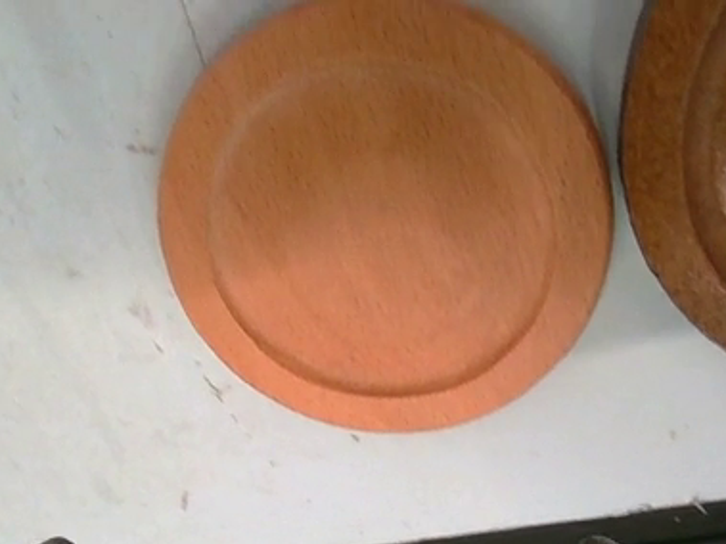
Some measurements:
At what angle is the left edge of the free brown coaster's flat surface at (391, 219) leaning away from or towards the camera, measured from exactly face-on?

Away from the camera by 7 degrees

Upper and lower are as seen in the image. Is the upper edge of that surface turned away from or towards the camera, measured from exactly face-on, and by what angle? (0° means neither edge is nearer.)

Towards the camera by 21 degrees

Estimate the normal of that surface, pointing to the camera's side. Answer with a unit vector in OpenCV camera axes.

x=-0.14, y=0.42, z=-0.90

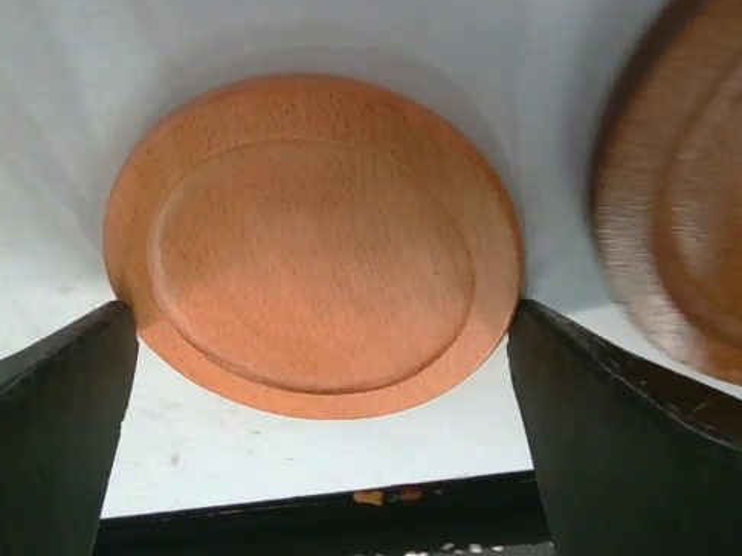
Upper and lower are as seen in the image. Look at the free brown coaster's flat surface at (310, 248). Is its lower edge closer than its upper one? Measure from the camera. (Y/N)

N

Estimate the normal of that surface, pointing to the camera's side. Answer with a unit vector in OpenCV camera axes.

x=-0.02, y=0.56, z=-0.83

